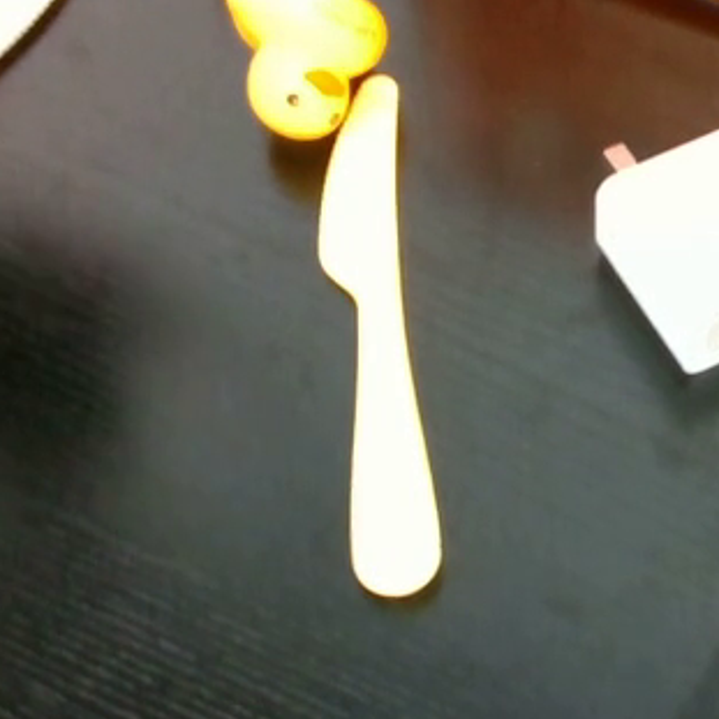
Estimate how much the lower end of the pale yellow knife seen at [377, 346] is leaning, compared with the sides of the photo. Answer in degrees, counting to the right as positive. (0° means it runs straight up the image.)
6
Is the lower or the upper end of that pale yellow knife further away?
upper
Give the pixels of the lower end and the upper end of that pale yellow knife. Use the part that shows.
[404, 597] and [347, 75]
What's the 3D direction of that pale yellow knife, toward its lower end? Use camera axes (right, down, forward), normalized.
x=0.07, y=0.80, z=-0.59
